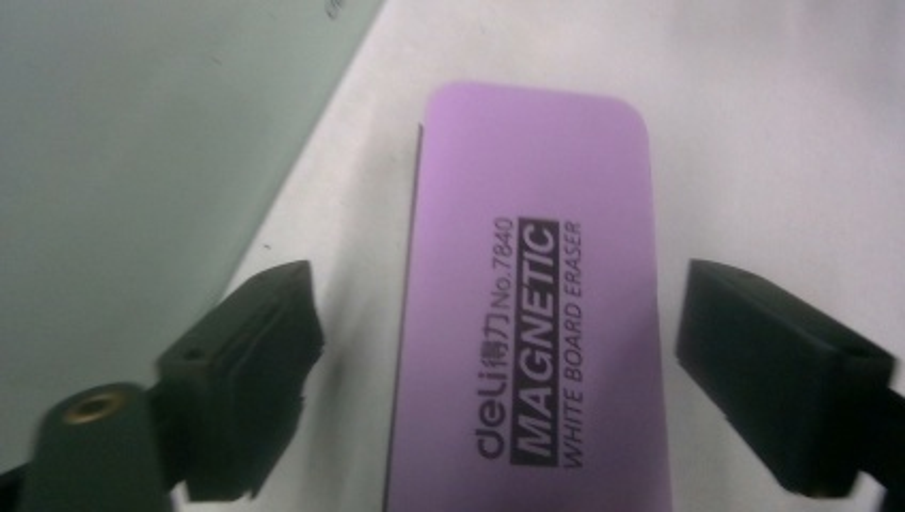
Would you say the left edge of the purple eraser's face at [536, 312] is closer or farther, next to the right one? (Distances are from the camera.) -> closer
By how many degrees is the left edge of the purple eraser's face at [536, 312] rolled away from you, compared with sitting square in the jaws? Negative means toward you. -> -7
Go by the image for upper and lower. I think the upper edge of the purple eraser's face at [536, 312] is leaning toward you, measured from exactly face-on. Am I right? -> no
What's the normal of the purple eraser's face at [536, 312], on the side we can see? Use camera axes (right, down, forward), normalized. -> x=0.11, y=-0.27, z=-0.96
